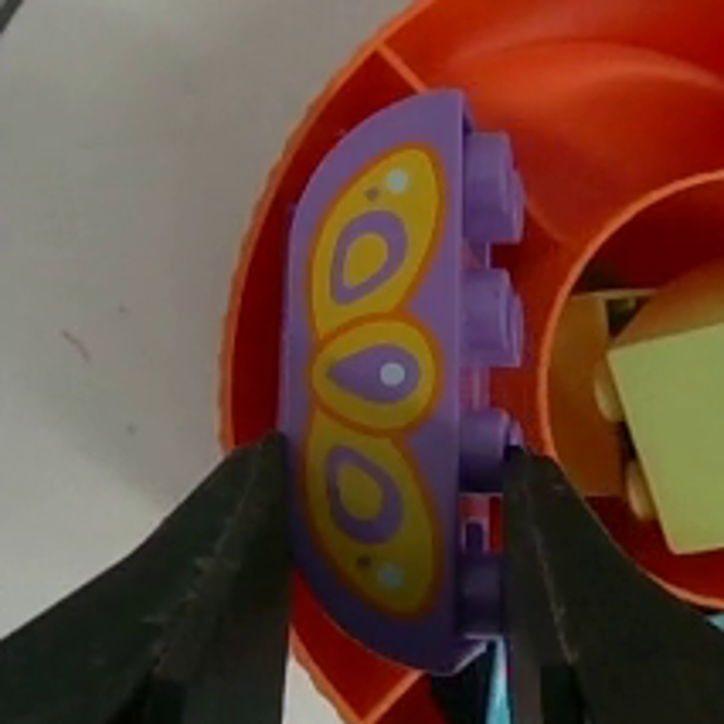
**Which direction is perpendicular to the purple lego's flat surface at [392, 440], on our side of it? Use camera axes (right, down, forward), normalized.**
x=-0.53, y=-0.06, z=-0.85

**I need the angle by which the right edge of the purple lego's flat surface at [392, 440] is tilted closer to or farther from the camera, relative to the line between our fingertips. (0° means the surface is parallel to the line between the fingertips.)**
Closer to the camera by 28°.

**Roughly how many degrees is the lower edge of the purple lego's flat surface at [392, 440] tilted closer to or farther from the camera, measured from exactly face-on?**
Closer to the camera by 1°.

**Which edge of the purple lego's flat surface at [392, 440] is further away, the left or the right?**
The left edge.

